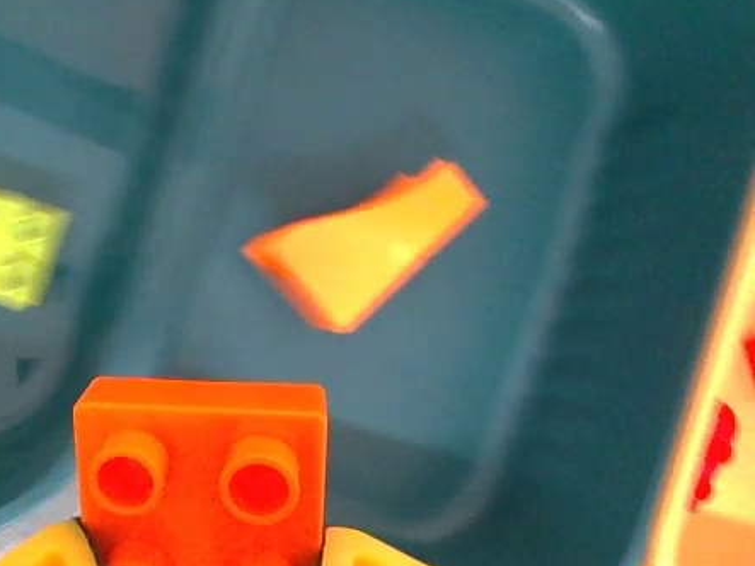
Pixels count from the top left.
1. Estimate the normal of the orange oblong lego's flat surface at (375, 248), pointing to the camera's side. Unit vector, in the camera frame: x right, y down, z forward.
x=0.39, y=-0.02, z=-0.92
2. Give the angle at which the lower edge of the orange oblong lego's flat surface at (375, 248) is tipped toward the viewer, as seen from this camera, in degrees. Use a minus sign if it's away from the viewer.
4
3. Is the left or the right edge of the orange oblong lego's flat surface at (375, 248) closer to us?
the left edge
